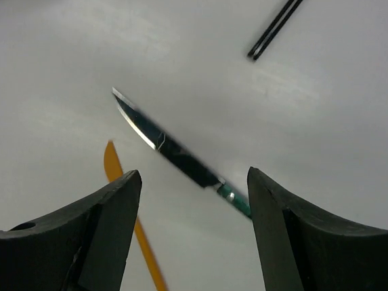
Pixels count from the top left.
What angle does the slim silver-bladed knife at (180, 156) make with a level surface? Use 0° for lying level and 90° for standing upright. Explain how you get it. Ends: left (106, 96); right (252, 214)
Axis, right to left (right, down, forward): [-0.76, -0.63, -0.15]
Up: [-0.05, 0.29, -0.96]
Result: 0 deg
